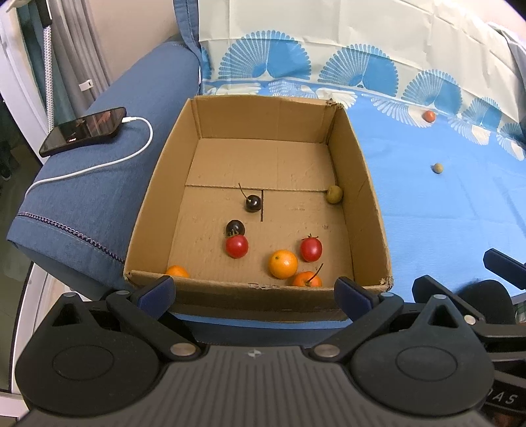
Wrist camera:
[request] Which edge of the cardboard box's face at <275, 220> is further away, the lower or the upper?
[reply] Upper.
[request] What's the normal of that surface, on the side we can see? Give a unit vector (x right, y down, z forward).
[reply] (0.02, -0.55, -0.83)
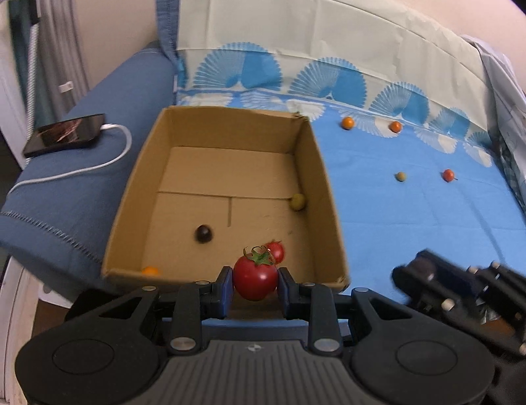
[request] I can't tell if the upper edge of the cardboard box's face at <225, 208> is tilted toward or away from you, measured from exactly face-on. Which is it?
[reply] Away.
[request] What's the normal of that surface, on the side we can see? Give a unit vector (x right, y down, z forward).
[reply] (0.13, -0.61, -0.78)
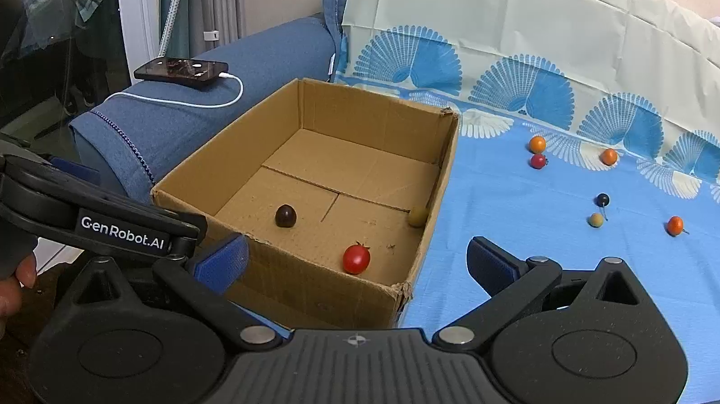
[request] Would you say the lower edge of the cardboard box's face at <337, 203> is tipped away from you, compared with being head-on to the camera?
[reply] No.
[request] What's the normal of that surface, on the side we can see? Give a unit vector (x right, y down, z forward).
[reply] (0.07, -0.73, -0.68)
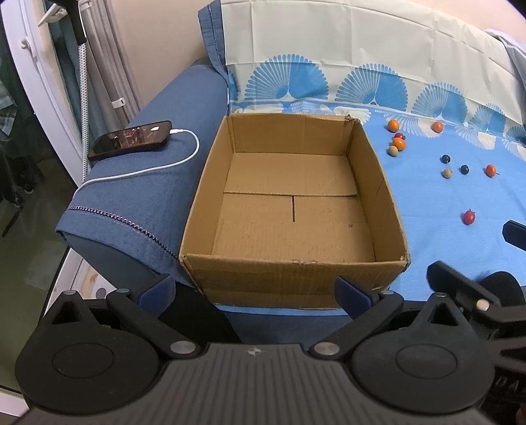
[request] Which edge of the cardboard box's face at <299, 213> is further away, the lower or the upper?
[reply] Upper.
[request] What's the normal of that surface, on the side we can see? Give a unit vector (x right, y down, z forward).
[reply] (-0.05, -0.63, -0.78)
